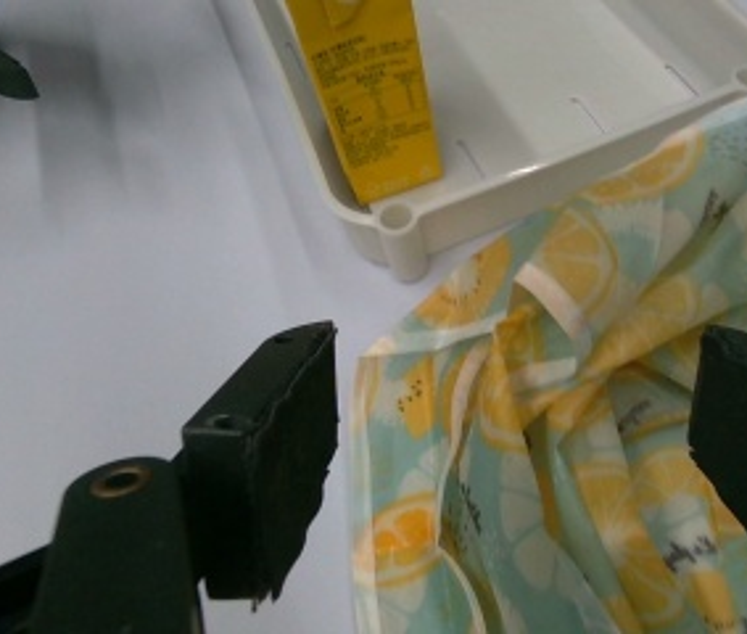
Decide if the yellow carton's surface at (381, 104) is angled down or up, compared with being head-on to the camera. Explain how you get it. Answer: Normal (right, down, forward): [0.29, 0.78, -0.56]
Result: down
